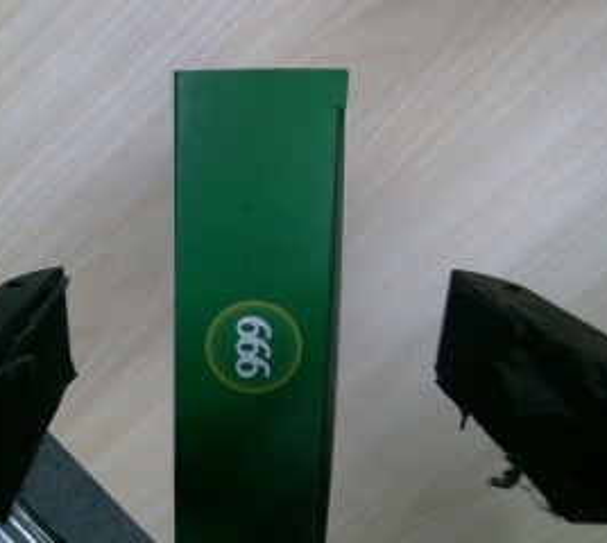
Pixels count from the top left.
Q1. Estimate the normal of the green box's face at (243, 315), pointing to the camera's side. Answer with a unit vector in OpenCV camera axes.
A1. (0.07, 0.19, -0.98)

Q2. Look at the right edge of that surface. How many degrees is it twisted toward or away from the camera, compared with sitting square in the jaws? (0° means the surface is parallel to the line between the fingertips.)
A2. 7 degrees toward the camera

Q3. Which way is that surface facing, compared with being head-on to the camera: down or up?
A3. down

